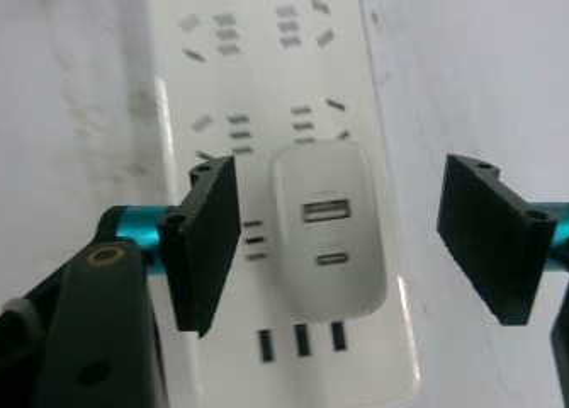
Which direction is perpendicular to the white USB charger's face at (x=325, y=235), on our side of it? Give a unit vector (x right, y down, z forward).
[-0.08, -0.09, -0.99]
